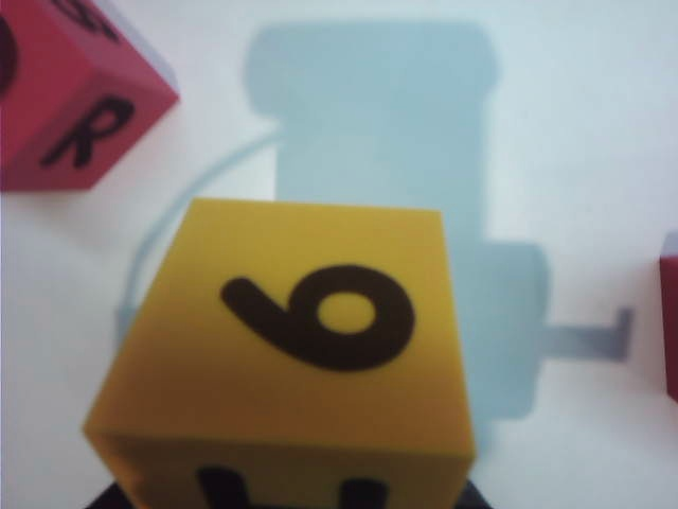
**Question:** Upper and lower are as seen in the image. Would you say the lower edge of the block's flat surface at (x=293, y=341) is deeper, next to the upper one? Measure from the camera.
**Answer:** no

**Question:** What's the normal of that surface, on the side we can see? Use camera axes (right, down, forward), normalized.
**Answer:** (0.01, -0.72, -0.69)

